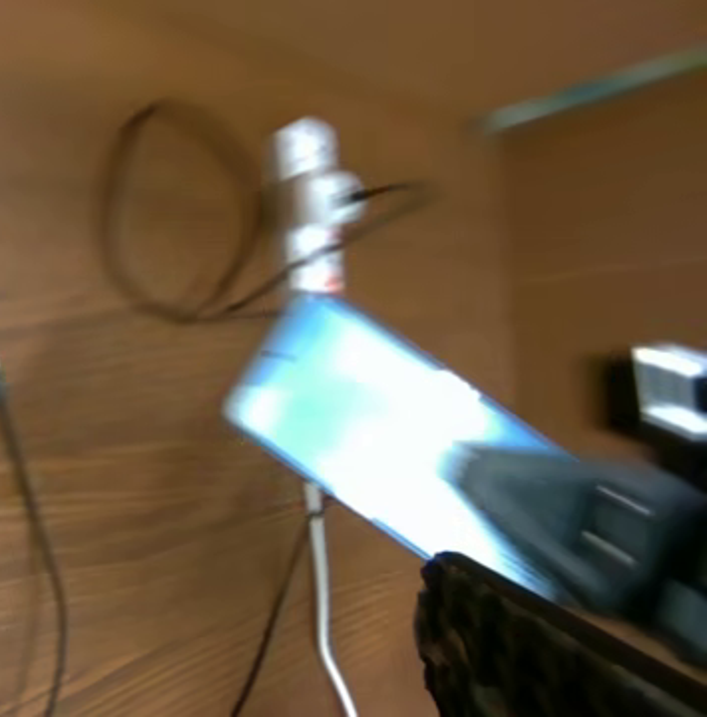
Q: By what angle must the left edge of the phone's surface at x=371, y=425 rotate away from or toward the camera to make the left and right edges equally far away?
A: Turn it 27 degrees away from the camera
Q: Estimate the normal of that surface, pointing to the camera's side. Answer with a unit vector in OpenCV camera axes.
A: [0.43, -0.10, -0.90]
